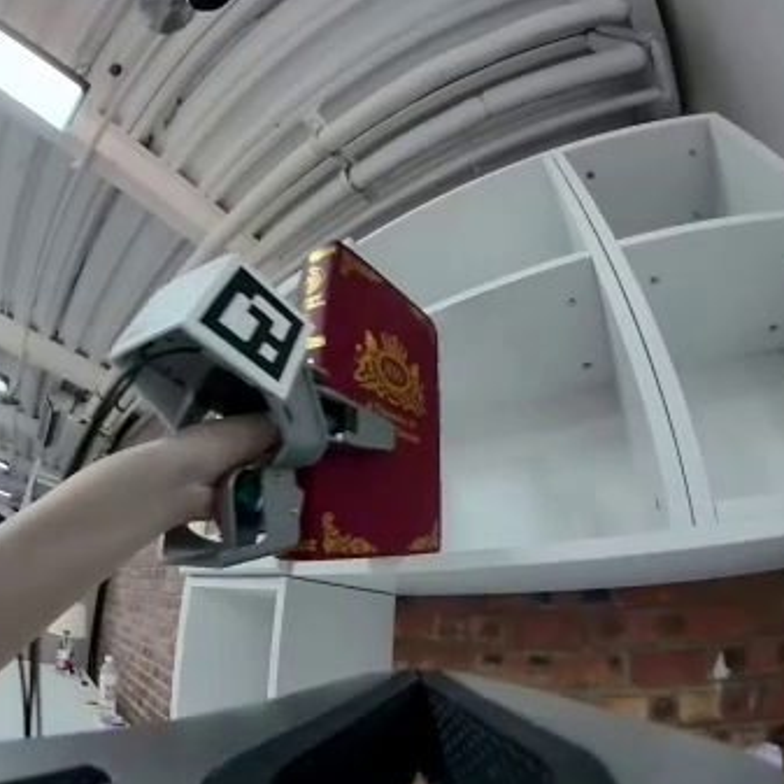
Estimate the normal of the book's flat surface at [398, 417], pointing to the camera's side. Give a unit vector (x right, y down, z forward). x=0.76, y=-0.26, z=-0.59
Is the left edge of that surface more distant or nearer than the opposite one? Nearer.
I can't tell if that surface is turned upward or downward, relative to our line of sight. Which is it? Upward.
